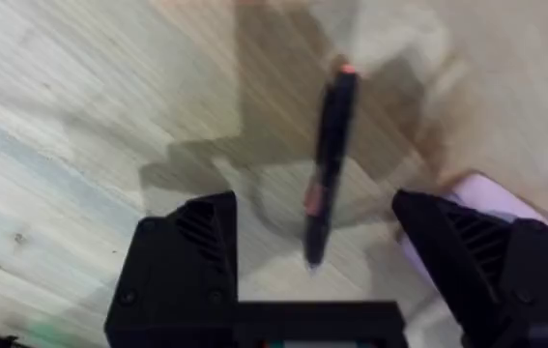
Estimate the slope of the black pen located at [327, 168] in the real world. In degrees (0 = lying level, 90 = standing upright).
2°.
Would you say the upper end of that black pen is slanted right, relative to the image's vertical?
Yes.
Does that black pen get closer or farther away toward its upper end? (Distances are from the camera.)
Closer.
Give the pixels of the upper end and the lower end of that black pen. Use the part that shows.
[344, 64] and [311, 269]
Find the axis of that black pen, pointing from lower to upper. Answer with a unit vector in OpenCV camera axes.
(0.07, -0.88, -0.47)
